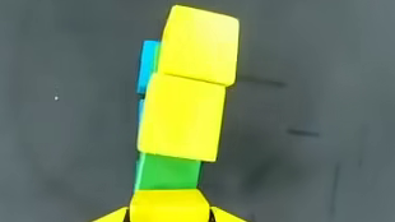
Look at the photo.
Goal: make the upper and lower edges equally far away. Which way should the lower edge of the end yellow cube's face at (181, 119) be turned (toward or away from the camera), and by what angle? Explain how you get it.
Normal (right, down, forward): x=0.23, y=-0.09, z=-0.97
Result: Turn it 3° away from the camera.
